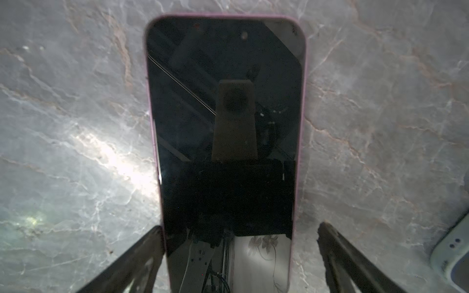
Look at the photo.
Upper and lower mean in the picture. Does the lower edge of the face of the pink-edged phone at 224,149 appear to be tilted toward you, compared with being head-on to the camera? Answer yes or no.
no

